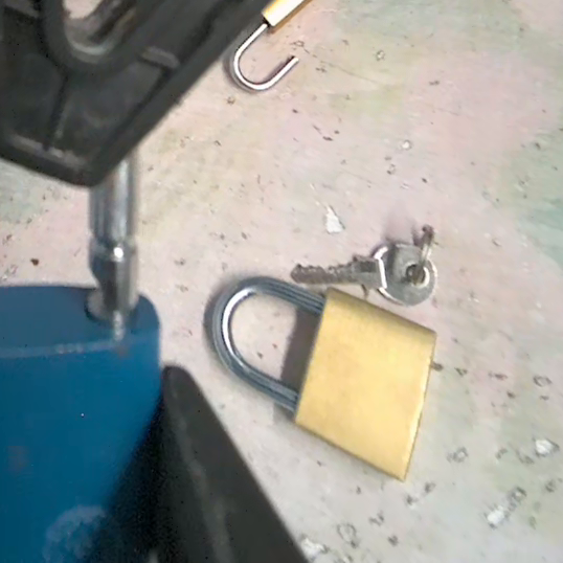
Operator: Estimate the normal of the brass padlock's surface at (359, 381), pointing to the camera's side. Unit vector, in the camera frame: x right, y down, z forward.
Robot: [0.04, -0.11, -0.99]
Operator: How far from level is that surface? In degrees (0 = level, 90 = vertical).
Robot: 2 degrees
